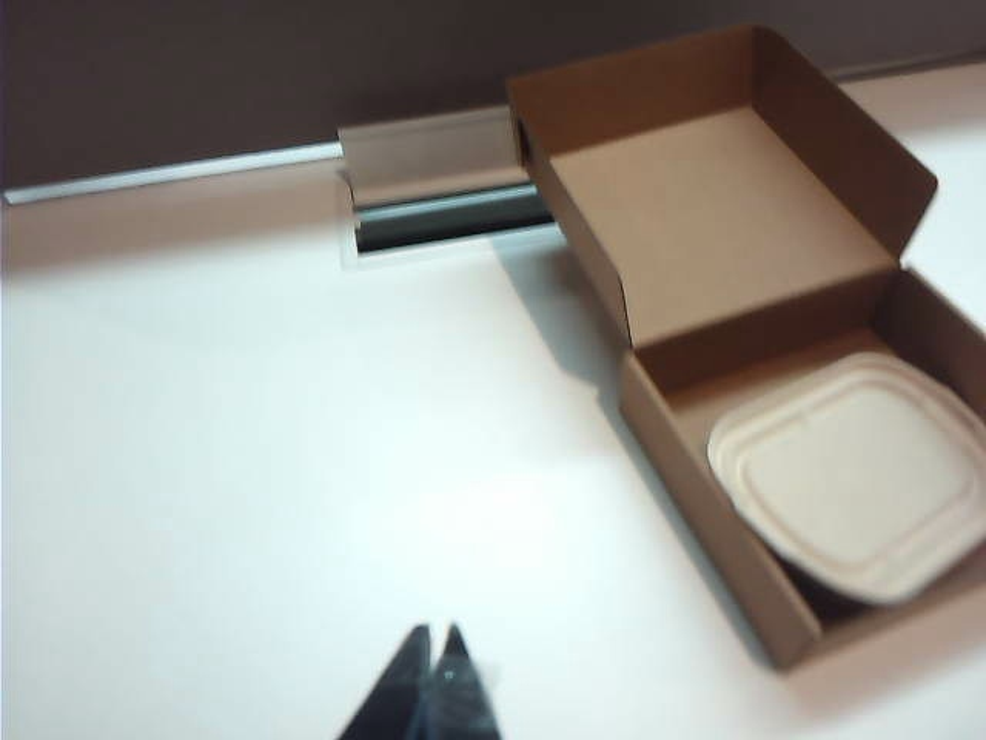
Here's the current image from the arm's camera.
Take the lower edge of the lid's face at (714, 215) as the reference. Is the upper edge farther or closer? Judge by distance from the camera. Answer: farther
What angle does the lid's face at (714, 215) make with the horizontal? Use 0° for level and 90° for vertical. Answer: 3°
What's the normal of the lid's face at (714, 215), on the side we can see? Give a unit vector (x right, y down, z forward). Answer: x=-0.04, y=-0.58, z=-0.81
